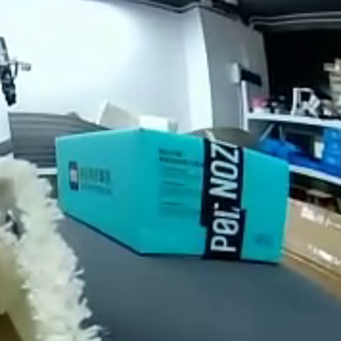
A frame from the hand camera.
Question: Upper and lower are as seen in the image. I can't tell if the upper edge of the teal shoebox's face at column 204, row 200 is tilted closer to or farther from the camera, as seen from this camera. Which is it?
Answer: closer

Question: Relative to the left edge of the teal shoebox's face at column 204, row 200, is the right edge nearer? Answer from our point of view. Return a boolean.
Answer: false

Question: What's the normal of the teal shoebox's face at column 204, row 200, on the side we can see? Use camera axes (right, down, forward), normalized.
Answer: [0.50, 0.07, -0.86]

